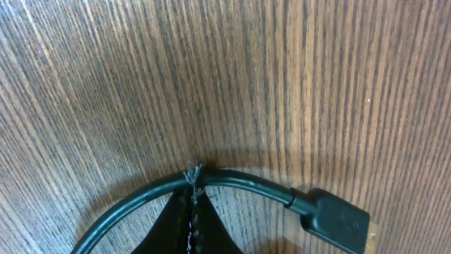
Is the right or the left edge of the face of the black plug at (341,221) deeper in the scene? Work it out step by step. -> Normal (right, down, forward): (0.38, 0.07, -0.92)
Result: Right.
